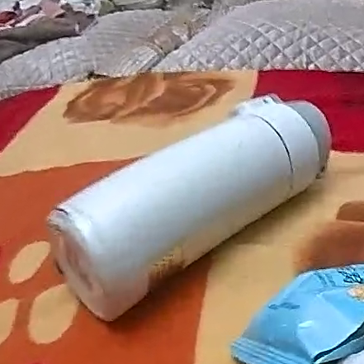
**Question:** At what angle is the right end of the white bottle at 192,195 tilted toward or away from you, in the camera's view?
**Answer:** away from me by 32°

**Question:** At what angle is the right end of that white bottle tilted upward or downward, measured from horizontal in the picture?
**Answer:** upward by 31°

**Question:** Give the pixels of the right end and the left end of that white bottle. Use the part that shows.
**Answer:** 327,123 and 65,281

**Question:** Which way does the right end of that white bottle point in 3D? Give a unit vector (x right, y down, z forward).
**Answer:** x=0.77, y=-0.41, z=0.49

